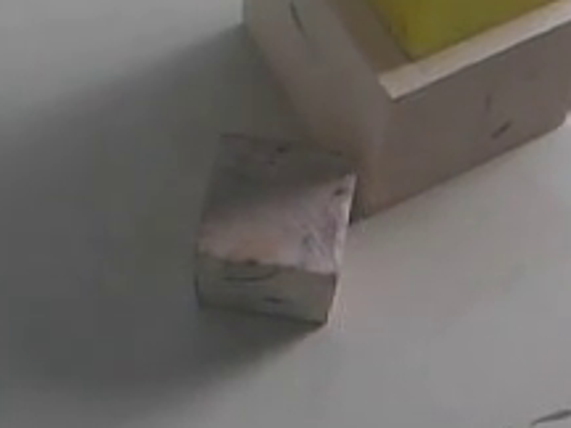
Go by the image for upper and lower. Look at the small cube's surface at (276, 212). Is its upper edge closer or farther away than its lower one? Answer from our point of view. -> Farther away.
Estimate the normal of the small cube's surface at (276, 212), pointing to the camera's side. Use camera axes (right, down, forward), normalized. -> [0.04, -0.42, -0.91]
